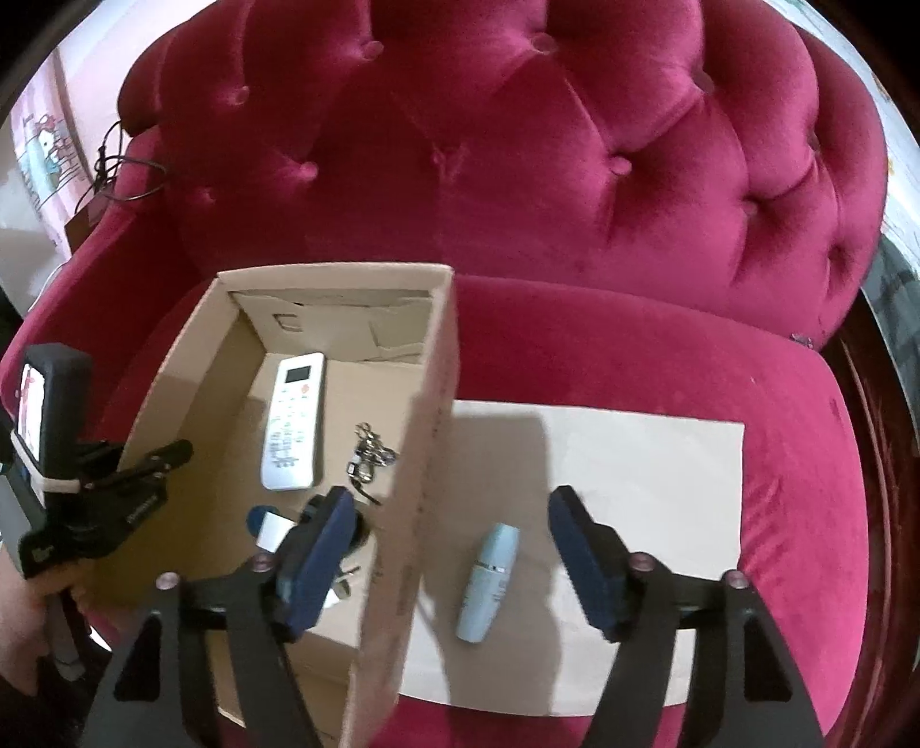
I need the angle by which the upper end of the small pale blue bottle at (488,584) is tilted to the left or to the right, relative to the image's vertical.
Right by 17°
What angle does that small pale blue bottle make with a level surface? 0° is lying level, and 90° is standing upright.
5°
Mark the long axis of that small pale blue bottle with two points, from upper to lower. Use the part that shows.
(505,524) and (469,642)
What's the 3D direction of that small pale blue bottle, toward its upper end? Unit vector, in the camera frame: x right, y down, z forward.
(0.28, -0.85, 0.45)
